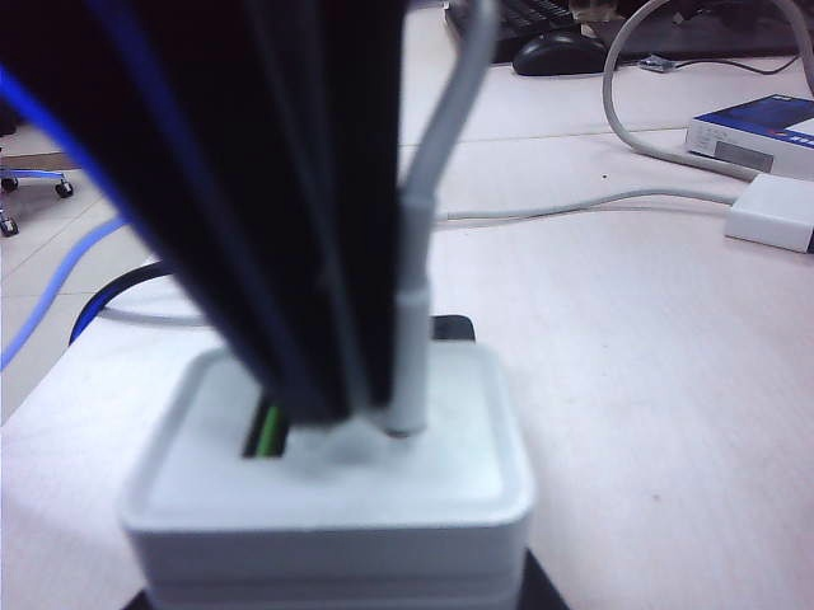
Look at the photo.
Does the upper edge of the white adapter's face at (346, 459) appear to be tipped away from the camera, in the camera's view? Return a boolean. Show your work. Normal (right, down, forward): x=0.01, y=-0.80, z=-0.60
Result: True
